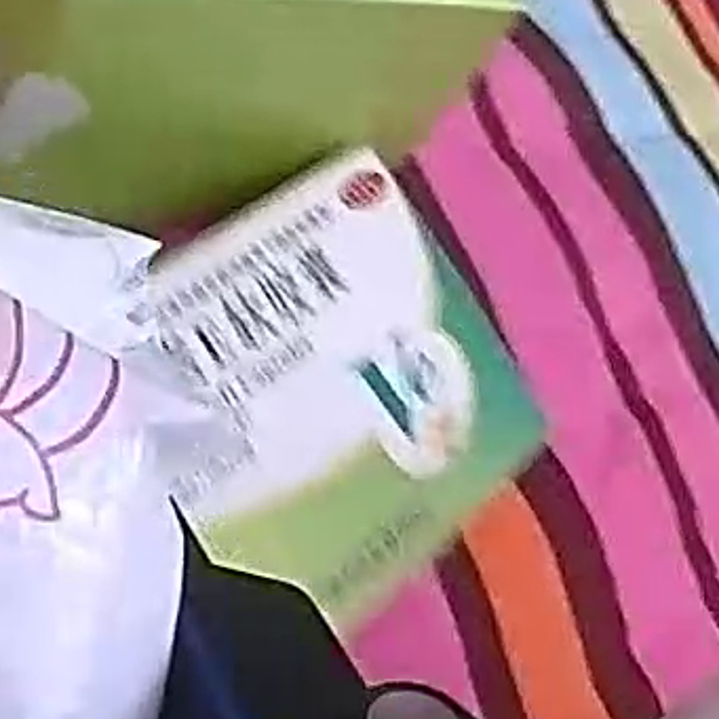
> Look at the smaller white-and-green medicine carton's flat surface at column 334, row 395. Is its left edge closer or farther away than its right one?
closer
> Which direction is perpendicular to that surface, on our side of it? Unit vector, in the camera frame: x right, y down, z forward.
(0.63, -0.32, -0.71)
